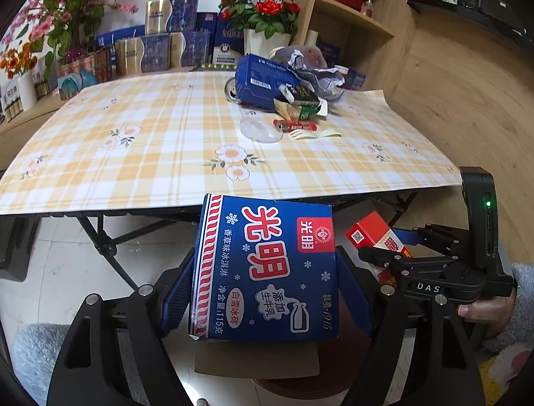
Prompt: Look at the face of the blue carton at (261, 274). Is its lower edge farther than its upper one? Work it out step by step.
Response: Normal (right, down, forward): (0.12, -0.49, -0.86)
Result: no

